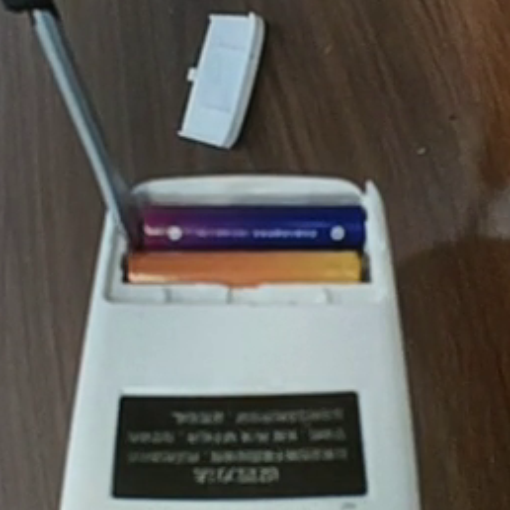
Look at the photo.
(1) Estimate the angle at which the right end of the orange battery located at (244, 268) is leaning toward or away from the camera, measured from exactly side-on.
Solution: 0 degrees.
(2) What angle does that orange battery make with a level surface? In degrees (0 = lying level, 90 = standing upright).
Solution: 46 degrees.
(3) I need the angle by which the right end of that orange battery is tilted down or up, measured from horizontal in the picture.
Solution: 0 degrees.
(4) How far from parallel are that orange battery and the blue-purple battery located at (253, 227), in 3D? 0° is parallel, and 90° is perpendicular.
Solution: 2 degrees.
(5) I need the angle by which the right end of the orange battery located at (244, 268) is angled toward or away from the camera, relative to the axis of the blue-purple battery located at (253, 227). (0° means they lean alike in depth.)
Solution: 2 degrees away from the camera.
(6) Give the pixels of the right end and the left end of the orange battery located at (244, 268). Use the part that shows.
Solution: (360, 268) and (127, 267)
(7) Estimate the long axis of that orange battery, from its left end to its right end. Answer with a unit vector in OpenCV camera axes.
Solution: (1.00, 0.00, 0.02)
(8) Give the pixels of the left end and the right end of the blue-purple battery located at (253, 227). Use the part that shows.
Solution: (143, 227) and (364, 227)
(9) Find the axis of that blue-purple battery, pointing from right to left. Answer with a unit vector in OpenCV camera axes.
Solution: (-1.00, 0.00, 0.01)
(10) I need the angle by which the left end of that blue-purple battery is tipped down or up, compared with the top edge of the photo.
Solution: 0 degrees.
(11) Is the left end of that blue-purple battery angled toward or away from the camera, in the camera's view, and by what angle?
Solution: 1 degree away from the camera.
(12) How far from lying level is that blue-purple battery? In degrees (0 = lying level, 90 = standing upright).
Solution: 45 degrees.
